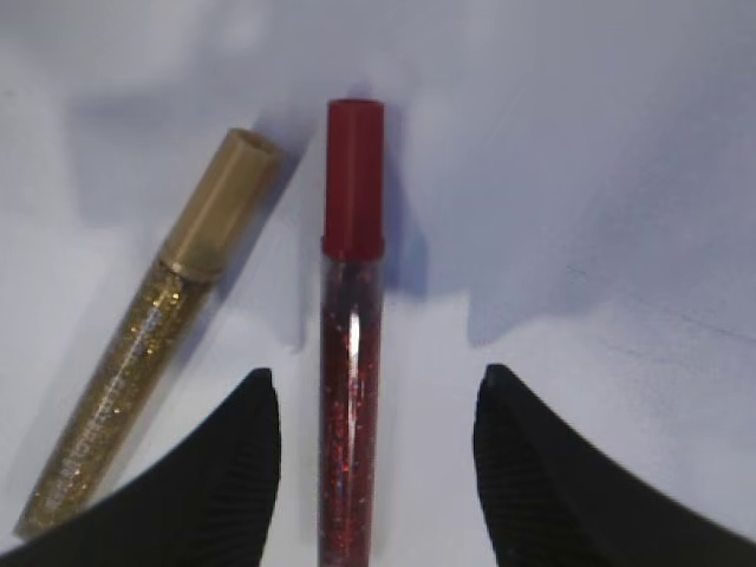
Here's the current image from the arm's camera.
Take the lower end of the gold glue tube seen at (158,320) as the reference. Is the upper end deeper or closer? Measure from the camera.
Closer.

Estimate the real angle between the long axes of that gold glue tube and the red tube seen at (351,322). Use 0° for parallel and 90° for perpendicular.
30°.

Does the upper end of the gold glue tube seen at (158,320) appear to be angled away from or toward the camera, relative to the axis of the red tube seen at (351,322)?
Toward.

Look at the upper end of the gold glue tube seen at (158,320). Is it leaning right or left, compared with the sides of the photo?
Right.

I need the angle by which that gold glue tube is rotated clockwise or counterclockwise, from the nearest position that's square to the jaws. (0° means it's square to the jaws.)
Clockwise by 32°.

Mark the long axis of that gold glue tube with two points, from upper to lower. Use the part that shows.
(260,136) and (35,542)

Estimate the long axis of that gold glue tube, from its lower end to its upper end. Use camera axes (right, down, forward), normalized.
(0.53, -0.77, -0.34)

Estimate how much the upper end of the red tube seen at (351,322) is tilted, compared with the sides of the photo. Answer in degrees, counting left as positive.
-1

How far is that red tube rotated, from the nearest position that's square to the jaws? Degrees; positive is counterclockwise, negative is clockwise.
-2

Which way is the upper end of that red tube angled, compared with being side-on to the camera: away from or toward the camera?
Toward.

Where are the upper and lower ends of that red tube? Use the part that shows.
(356,100) and (346,566)

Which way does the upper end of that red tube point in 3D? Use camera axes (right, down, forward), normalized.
(0.03, -0.93, -0.37)

